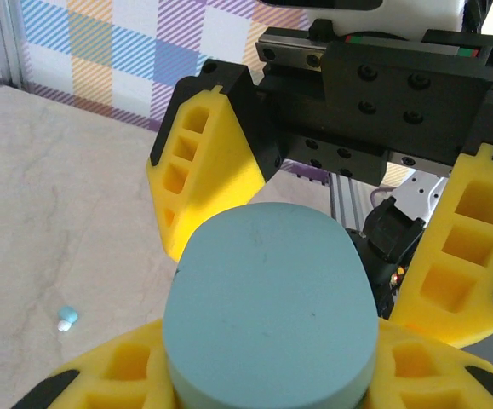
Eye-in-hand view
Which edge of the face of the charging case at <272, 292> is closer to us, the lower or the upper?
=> lower
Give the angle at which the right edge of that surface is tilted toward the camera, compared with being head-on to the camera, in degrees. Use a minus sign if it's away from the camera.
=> 0
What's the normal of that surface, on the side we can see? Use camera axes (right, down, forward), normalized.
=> [-0.04, -0.82, -0.57]
